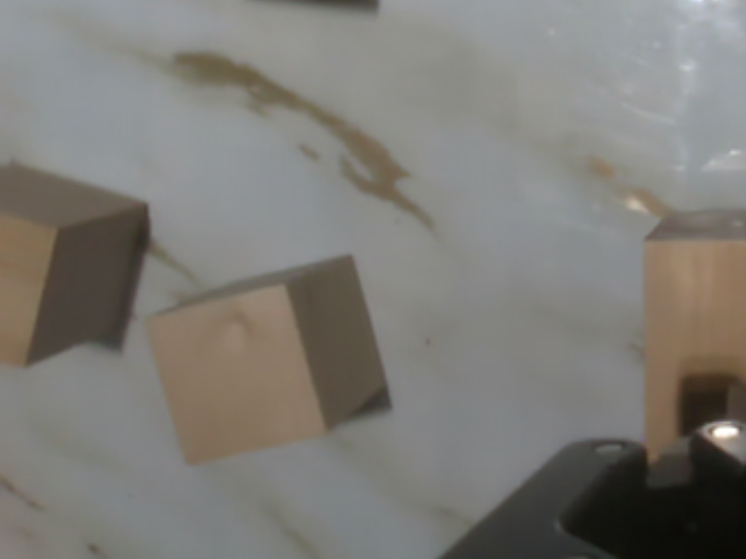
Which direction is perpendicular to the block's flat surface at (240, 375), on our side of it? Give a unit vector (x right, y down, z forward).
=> [-0.38, 0.19, -0.91]
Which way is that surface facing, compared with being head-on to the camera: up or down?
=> Down.
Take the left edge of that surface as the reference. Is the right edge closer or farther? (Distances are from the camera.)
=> Closer.
